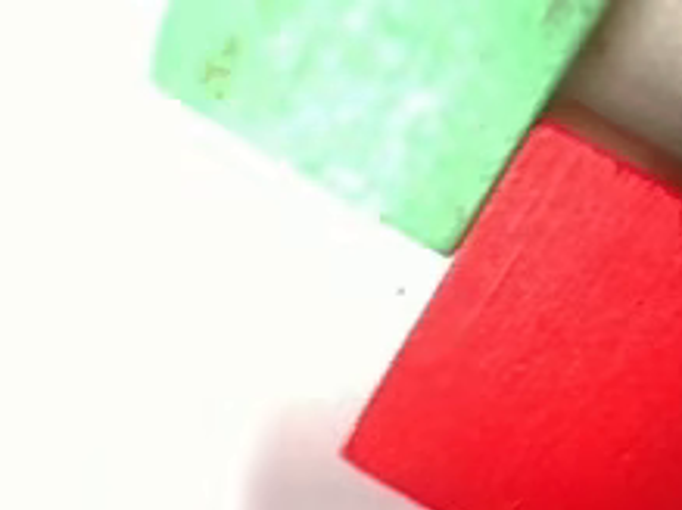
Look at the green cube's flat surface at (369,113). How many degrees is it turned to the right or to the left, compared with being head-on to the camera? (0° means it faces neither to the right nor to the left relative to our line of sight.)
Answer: left by 8°
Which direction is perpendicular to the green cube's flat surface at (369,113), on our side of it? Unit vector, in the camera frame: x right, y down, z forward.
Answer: [-0.16, 0.14, -0.98]
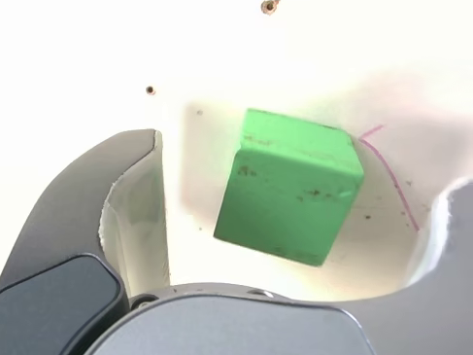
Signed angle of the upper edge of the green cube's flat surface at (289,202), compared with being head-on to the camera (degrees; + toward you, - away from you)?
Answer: 30
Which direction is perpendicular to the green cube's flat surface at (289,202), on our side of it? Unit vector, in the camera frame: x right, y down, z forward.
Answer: [-0.09, 0.45, -0.89]
